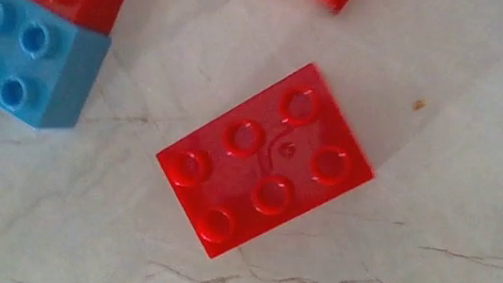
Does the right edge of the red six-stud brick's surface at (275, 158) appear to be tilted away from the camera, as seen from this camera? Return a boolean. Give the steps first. Normal (right, down, forward): (-0.22, 0.00, -0.98)
Result: False
